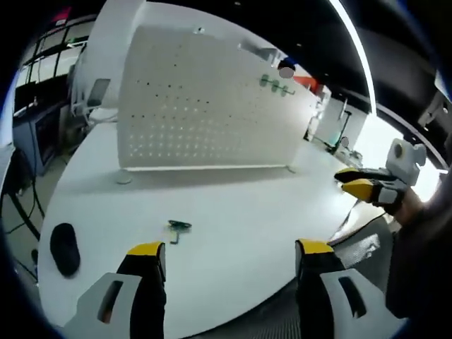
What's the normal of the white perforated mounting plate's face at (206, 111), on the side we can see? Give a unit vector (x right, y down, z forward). [0.46, 0.55, -0.70]
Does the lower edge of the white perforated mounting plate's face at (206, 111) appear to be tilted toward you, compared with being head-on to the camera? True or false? false
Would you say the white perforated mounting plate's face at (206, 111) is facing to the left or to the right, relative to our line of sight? to the right
